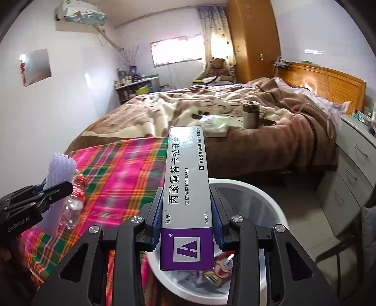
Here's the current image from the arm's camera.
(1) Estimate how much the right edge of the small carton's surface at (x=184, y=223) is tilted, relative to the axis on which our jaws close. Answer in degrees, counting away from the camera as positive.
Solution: -5
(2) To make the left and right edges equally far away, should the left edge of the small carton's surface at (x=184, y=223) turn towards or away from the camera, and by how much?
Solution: Turn it 5° towards the camera.
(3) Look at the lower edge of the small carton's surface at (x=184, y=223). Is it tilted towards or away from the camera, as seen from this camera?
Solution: Towards the camera.
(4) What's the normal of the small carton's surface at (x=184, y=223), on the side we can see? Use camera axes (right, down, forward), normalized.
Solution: x=-0.06, y=-0.67, z=-0.74
